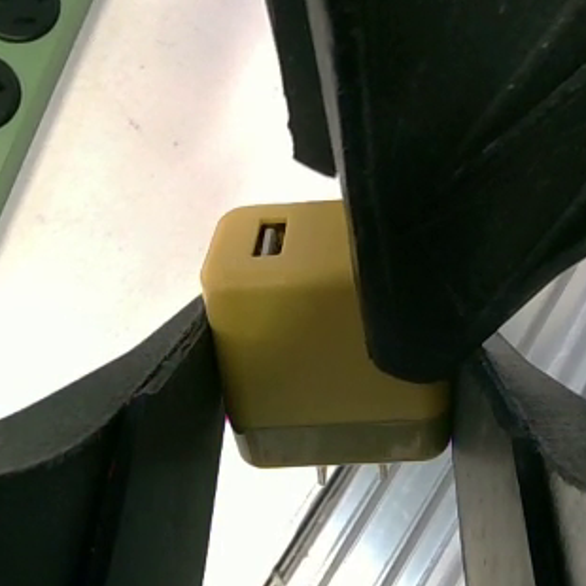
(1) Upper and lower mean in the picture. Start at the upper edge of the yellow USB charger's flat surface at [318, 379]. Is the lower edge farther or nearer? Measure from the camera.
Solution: farther
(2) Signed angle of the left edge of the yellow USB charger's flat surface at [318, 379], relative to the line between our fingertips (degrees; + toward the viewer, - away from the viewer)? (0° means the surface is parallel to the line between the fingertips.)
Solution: -3
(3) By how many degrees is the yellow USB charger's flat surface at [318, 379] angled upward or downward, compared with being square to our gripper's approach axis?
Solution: upward by 25 deg
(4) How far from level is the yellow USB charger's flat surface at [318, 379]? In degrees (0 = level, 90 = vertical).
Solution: 39 deg
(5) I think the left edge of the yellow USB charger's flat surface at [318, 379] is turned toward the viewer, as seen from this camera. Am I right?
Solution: nope
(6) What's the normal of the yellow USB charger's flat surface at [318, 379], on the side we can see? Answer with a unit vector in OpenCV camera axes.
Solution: [-0.16, 0.50, -0.85]
